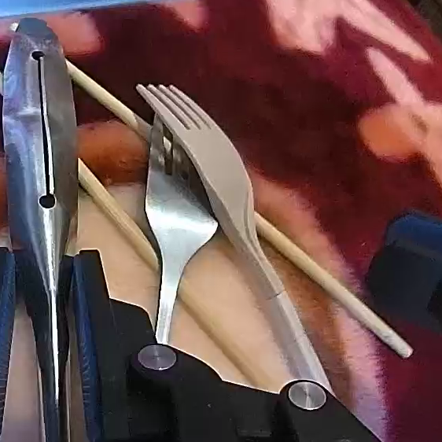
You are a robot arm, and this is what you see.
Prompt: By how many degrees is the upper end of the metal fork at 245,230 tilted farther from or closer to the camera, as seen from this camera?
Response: 0°

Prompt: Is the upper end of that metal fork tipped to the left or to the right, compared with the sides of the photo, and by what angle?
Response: to the left by 25°

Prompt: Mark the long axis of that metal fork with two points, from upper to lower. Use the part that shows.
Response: 164,70 and 313,394

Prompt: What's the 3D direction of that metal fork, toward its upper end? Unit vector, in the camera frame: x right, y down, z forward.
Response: [-0.44, -0.90, 0.04]

